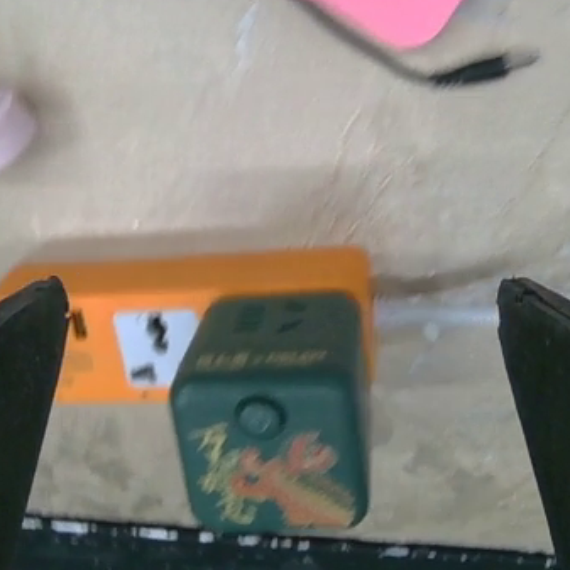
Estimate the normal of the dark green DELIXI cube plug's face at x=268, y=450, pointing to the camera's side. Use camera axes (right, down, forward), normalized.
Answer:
x=-0.13, y=0.43, z=-0.89
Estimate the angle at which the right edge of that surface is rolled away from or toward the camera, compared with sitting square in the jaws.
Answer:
toward by 7 deg
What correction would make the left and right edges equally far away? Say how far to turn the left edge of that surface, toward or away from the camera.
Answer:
turn it toward the camera by 11 deg
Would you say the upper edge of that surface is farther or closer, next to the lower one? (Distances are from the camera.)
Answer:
closer
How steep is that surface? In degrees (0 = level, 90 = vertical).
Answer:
2 deg
